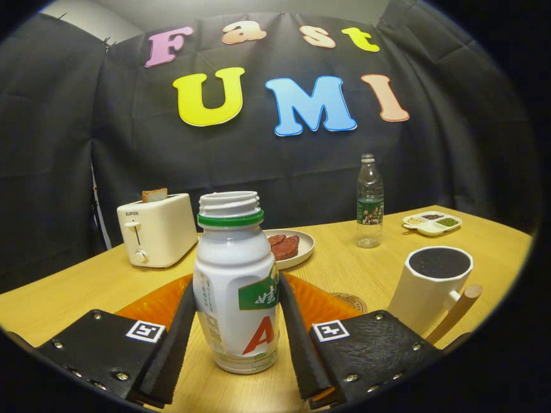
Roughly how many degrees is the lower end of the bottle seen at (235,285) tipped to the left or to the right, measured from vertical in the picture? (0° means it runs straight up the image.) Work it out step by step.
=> Ends: lower (245,373); upper (228,191)
Result: right by 5°
